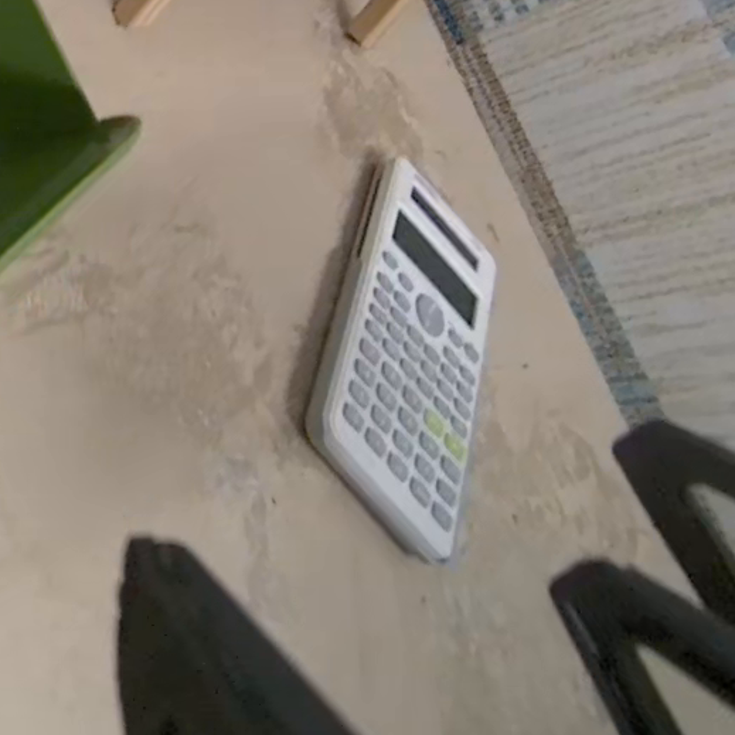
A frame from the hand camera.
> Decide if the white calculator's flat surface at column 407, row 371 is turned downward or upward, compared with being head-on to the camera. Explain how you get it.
Normal (right, down, forward): (0.81, -0.21, -0.54)
Result: up
